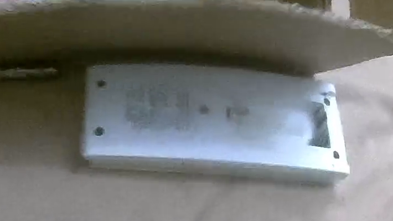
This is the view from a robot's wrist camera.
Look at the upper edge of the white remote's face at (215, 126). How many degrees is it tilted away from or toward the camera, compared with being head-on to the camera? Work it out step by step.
Normal (right, down, forward): (0.17, -0.37, -0.91)
Result: Away by 19 deg.
